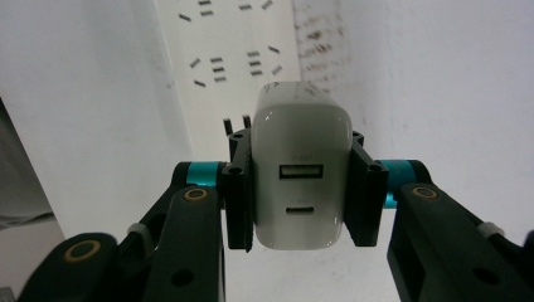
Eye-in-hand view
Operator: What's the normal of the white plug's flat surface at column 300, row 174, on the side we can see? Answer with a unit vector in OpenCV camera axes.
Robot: x=0.01, y=0.29, z=-0.96
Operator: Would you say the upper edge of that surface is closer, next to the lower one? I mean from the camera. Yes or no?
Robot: Yes.
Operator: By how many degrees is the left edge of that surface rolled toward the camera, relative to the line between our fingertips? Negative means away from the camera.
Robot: 0
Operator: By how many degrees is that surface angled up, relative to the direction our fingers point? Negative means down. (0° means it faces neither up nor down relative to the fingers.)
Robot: 0
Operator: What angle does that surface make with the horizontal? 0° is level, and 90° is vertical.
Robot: 6°.
